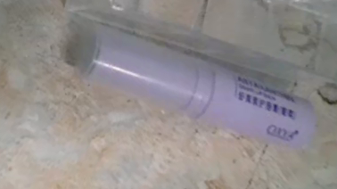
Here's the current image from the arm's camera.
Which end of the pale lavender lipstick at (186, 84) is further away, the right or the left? right
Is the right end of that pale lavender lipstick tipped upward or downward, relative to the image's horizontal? down
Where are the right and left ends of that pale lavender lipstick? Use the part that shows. (314, 133) and (67, 39)
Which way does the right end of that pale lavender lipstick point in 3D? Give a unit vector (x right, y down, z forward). x=0.86, y=0.29, z=0.42
